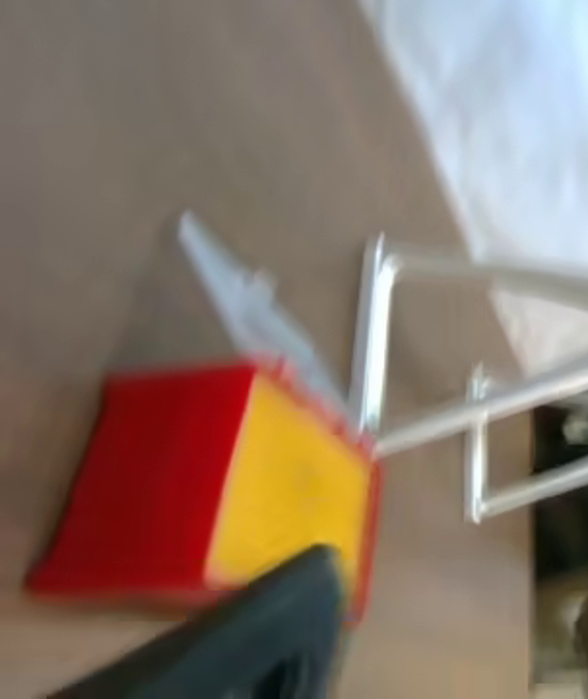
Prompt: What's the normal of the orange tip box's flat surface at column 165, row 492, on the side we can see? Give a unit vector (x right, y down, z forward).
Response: (-0.48, -0.46, -0.75)

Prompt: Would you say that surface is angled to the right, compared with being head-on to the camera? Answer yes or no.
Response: no

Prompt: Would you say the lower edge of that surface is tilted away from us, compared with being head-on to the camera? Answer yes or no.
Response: no

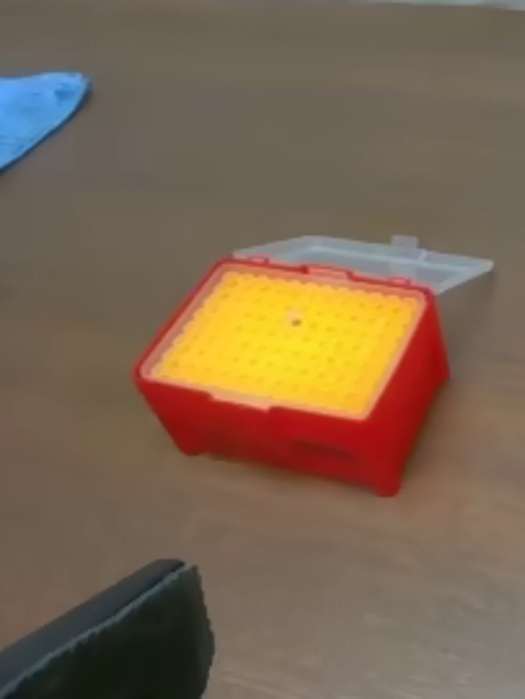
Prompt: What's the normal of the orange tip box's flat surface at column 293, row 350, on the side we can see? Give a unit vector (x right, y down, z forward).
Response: (-0.28, -0.67, -0.68)

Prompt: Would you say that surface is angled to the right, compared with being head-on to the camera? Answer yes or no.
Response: no

